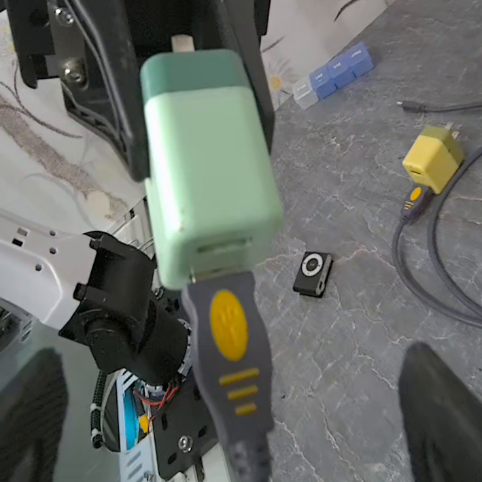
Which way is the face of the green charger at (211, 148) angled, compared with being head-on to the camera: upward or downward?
Upward.

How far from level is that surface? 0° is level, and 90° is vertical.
53 degrees.

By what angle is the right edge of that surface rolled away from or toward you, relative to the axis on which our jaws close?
8 degrees away from me.

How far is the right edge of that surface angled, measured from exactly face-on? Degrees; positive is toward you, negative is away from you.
-7

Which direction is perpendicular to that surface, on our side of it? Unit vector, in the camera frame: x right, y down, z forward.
(0.17, -0.21, -0.96)

